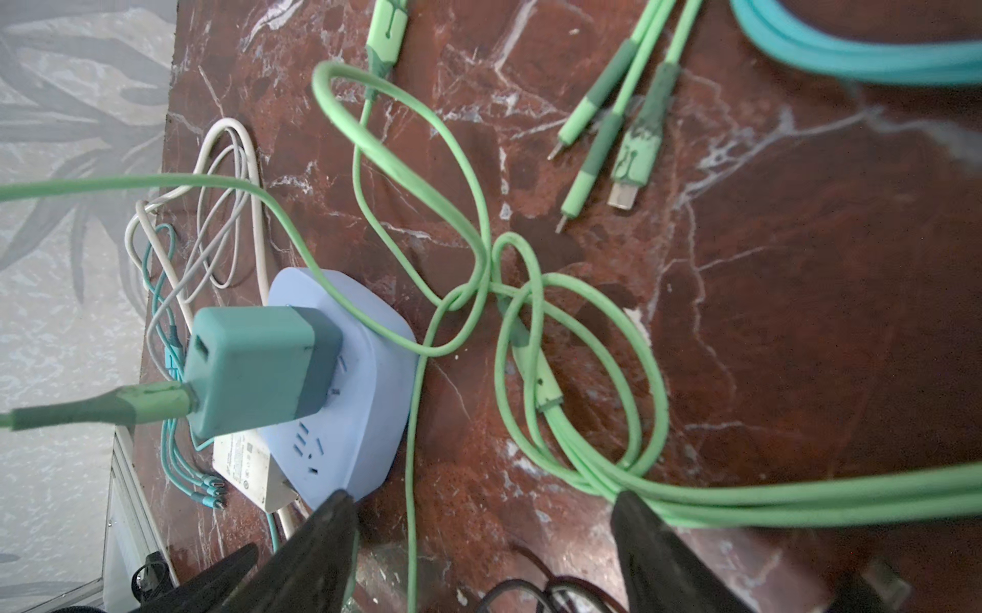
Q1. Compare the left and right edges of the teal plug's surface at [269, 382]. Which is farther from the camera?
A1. Right.

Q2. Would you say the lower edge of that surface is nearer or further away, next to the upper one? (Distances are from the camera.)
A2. Further away.

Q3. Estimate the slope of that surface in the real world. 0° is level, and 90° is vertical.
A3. 89 degrees.

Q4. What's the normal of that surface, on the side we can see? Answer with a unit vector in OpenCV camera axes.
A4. [0.76, 0.42, -0.49]

